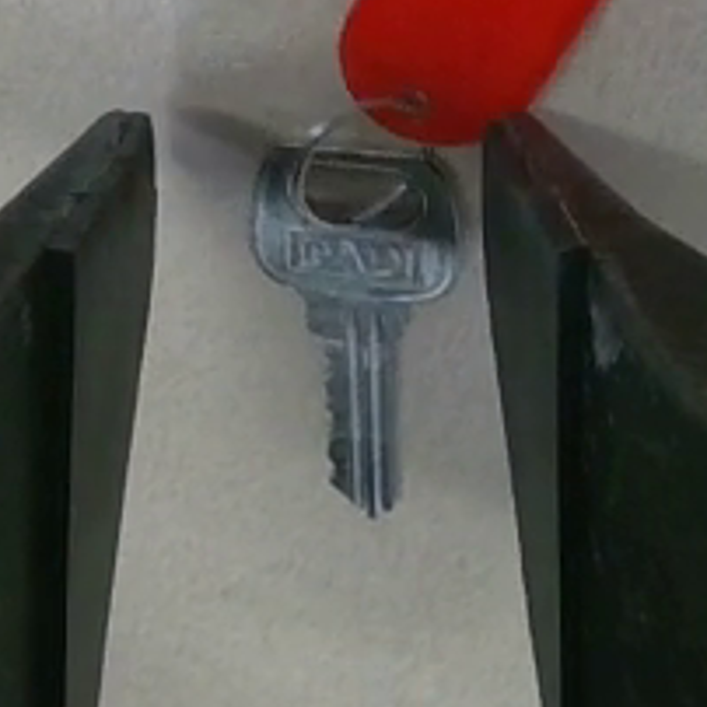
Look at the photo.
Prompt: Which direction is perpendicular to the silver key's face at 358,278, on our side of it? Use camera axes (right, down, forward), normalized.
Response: (-0.19, 0.60, -0.78)

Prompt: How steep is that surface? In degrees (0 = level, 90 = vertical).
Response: 1°

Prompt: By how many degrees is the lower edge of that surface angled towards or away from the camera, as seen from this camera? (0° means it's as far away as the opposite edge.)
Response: Away from the camera by 34°

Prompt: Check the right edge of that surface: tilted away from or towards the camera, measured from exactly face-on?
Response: Towards the camera

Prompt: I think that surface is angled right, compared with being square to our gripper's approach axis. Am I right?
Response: No

